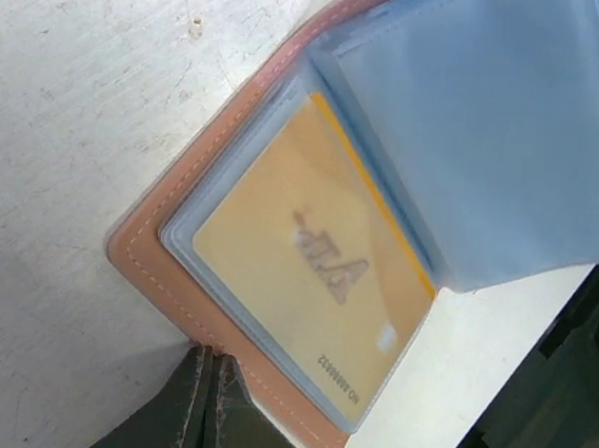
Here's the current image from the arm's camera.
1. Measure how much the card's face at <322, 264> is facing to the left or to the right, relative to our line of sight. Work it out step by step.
Normal (right, down, forward): (0.64, 0.07, -0.77)
Result: to the right by 42 degrees
